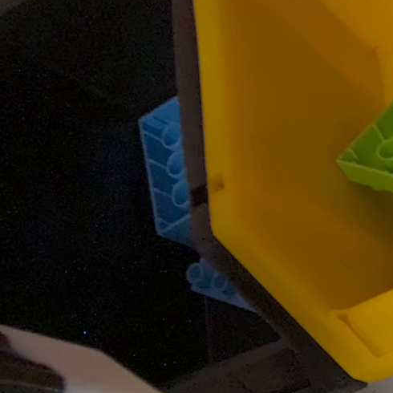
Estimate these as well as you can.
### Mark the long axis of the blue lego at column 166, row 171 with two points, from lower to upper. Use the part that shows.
column 176, row 245 and column 155, row 93

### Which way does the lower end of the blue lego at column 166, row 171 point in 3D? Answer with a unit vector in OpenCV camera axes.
(0.00, 0.85, -0.53)

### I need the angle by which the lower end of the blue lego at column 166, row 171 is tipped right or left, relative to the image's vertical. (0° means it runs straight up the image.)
right by 8 degrees

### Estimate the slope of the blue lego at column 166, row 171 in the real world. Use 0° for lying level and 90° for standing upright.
2 degrees

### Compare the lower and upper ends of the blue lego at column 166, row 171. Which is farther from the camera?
the upper end

